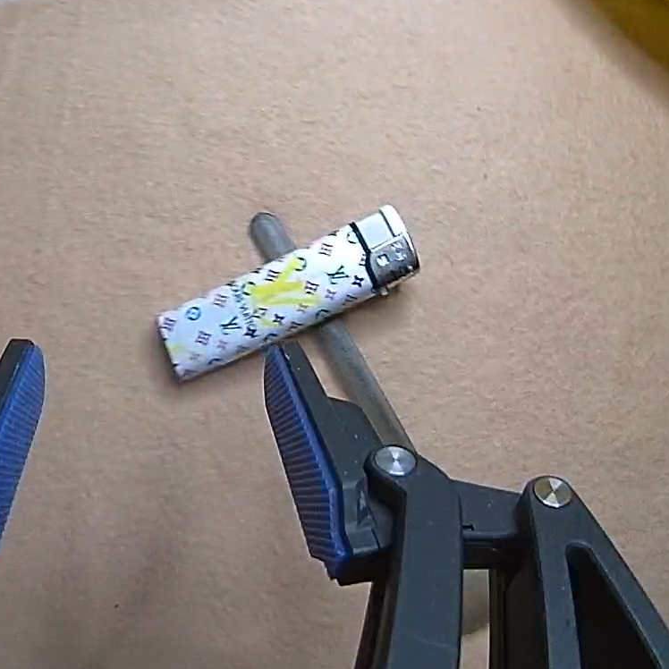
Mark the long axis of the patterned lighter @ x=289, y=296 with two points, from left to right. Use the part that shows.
x=166, y=351 and x=410, y=236
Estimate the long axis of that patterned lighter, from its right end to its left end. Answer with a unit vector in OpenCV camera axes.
[-0.91, 0.42, -0.02]
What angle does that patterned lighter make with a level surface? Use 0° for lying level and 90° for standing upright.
4 degrees
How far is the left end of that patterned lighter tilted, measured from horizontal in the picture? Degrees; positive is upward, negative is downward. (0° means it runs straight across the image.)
-25
